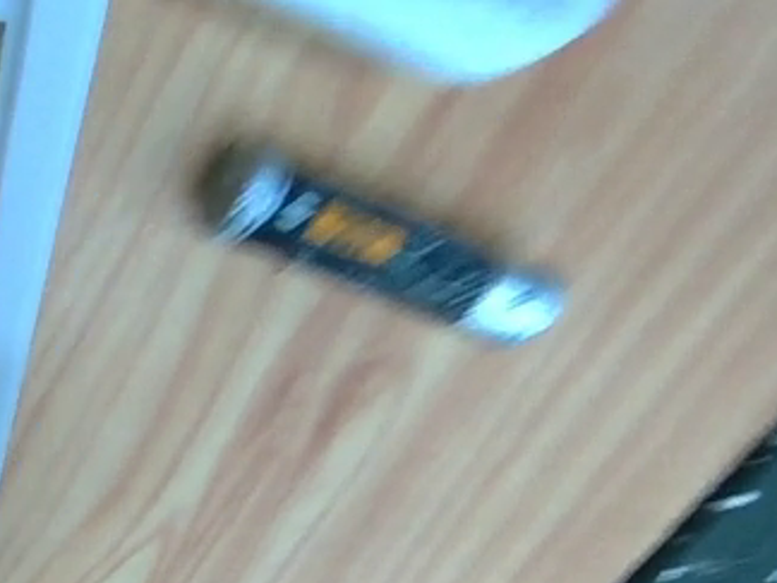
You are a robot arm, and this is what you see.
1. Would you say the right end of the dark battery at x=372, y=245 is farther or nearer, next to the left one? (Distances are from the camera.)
farther
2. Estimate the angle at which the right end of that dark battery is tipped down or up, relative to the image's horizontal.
23 degrees down
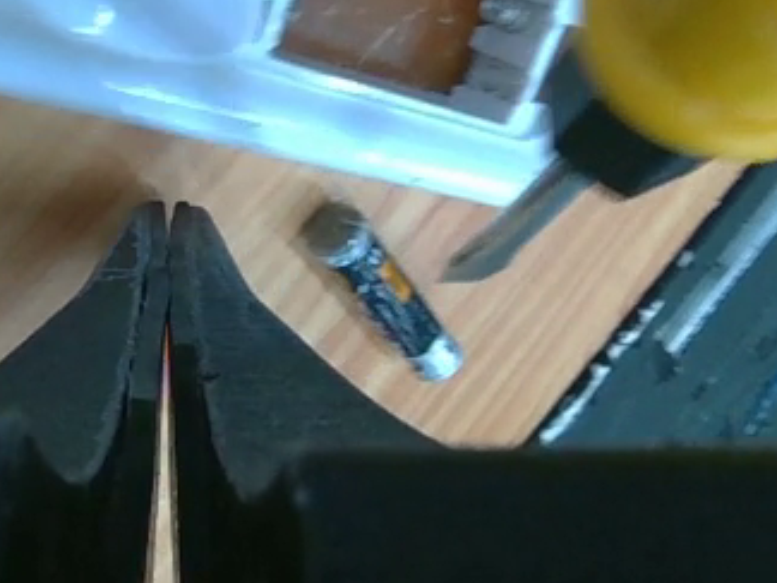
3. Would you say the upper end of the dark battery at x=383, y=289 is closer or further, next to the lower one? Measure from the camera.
closer
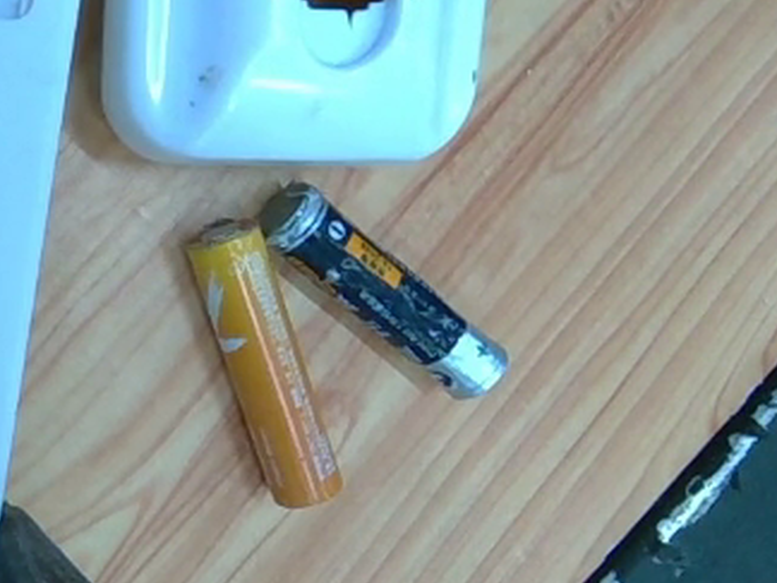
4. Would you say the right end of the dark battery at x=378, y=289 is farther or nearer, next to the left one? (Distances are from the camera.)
farther
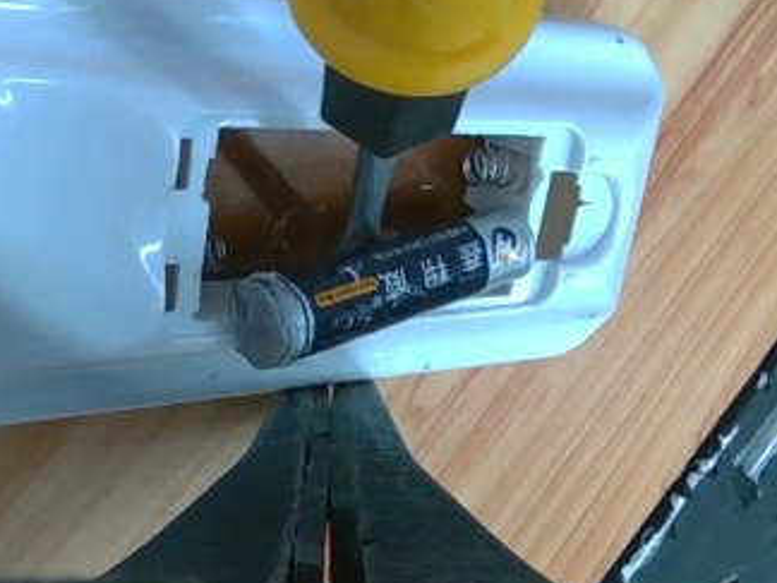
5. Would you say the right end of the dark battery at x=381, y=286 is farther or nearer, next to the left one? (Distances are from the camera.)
farther
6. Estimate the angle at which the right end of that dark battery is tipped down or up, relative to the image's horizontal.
19 degrees up
